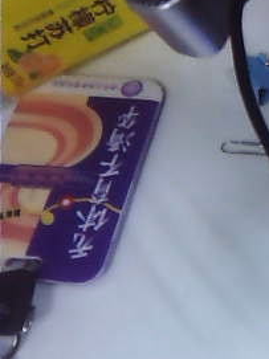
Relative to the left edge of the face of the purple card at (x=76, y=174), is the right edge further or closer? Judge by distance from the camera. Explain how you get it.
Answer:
Normal (right, down, forward): [-0.34, -0.53, -0.77]
Result: closer
